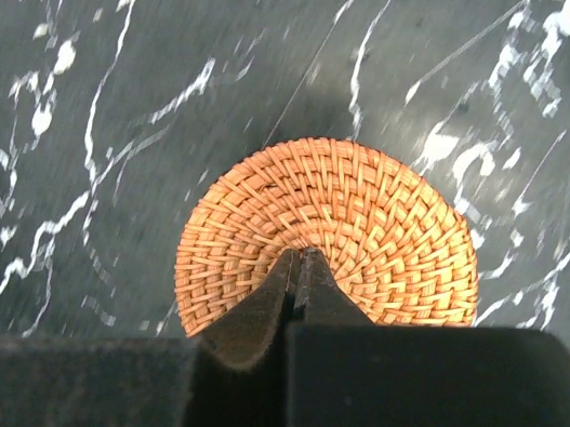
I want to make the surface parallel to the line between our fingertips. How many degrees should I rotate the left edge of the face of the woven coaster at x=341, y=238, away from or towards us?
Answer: Turn it towards us by 3°
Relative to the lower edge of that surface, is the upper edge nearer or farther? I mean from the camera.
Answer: Nearer
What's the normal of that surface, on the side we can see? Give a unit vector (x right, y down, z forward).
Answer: x=-0.12, y=0.28, z=-0.95
